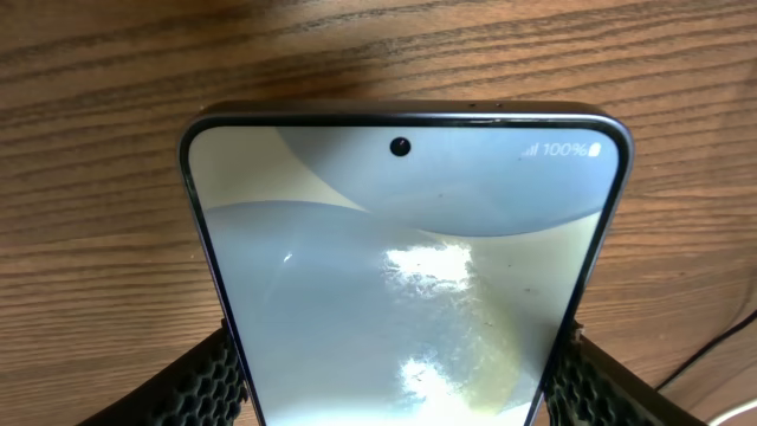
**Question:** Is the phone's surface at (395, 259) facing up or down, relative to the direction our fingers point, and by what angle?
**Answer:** down by 2 degrees

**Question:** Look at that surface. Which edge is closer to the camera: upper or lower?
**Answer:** upper

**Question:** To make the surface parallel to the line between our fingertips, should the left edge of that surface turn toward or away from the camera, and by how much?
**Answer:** turn it toward the camera by 1 degree

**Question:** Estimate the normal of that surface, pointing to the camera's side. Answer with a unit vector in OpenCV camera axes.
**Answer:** (-0.02, 0.48, -0.88)

